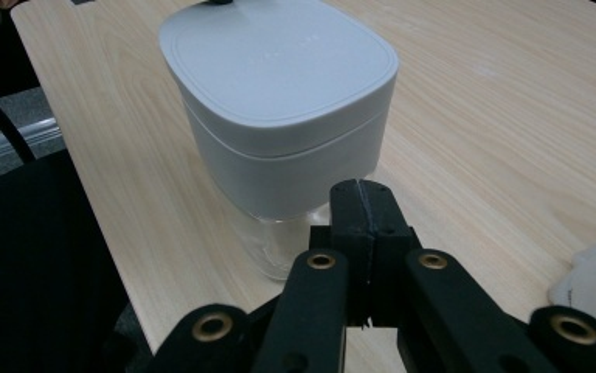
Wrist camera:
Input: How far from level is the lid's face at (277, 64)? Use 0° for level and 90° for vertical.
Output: 2°
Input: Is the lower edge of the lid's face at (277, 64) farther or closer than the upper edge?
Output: closer
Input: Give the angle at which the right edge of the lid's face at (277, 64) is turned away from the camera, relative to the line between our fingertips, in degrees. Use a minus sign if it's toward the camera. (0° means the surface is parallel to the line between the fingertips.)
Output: 1
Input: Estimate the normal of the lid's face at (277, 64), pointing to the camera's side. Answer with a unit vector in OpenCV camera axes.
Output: x=-0.04, y=-0.60, z=-0.80
